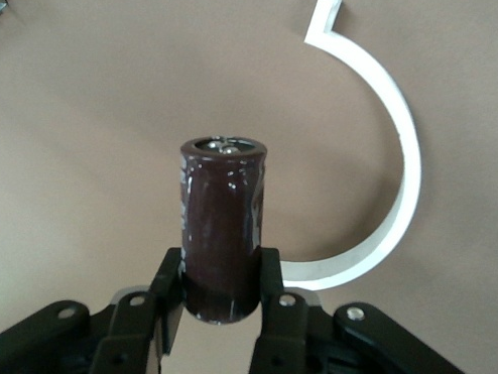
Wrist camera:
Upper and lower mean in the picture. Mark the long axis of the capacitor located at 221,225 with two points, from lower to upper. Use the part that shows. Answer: 222,323 and 220,136
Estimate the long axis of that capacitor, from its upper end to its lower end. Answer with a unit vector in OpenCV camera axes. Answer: x=-0.01, y=0.94, z=0.35
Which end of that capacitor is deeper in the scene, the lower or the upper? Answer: The lower end.
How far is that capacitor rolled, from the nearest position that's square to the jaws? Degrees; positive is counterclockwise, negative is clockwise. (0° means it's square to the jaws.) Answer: -2
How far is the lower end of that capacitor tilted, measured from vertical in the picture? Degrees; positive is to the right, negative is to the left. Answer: 0
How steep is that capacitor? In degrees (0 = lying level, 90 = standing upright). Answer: 1°.
